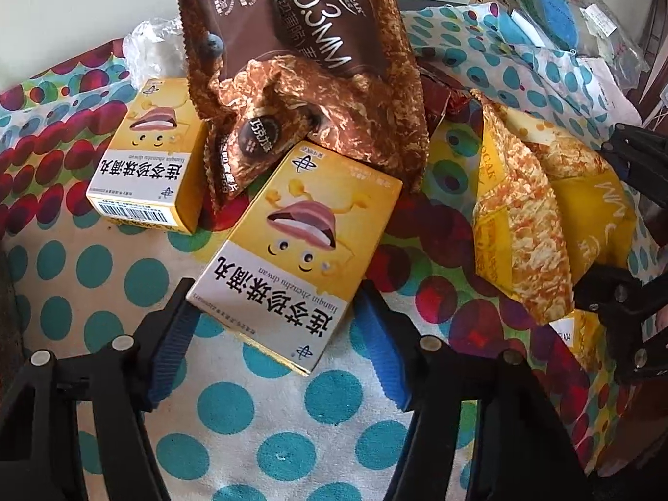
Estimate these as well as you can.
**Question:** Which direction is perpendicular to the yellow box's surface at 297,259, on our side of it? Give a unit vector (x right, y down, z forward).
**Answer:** [0.19, -0.34, -0.92]

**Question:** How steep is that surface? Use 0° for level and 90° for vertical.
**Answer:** 4 degrees

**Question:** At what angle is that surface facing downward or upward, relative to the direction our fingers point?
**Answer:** upward by 44 degrees

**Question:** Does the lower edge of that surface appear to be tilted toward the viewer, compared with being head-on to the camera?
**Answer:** yes

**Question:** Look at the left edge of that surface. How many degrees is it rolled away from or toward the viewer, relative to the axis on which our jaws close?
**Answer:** 0 degrees

